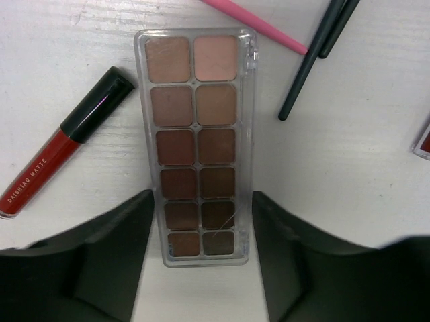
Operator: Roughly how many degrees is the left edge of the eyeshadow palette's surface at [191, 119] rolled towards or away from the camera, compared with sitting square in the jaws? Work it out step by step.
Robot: Normal (right, down, forward): x=0.05, y=0.35, z=-0.93
Line between the fingertips: x=1.00, y=0.00, z=0.01
Result: towards by 3°
